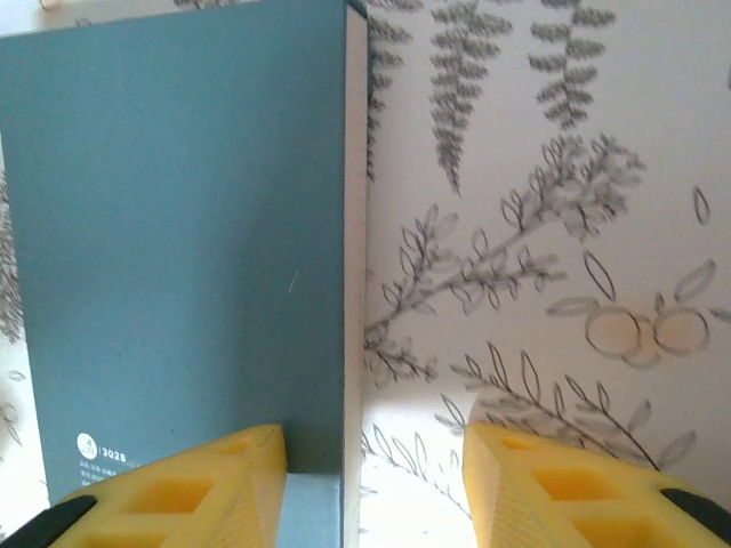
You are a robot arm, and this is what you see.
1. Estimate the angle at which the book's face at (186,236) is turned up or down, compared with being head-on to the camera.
6 degrees down.
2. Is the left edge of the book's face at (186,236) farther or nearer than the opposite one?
Farther.
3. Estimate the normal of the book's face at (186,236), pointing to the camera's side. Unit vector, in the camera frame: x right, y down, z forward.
[-0.32, 0.15, -0.94]
